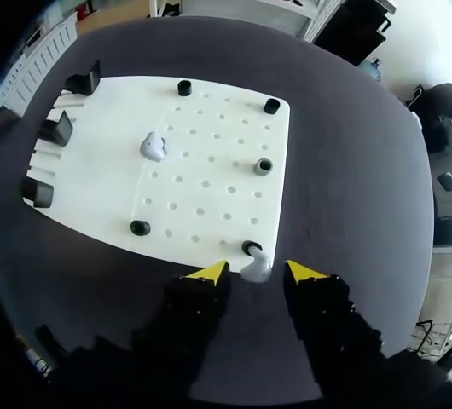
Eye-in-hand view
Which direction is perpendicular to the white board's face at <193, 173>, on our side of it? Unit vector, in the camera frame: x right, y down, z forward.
x=0.10, y=-0.12, z=-0.99

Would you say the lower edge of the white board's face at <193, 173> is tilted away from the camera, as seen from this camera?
No.

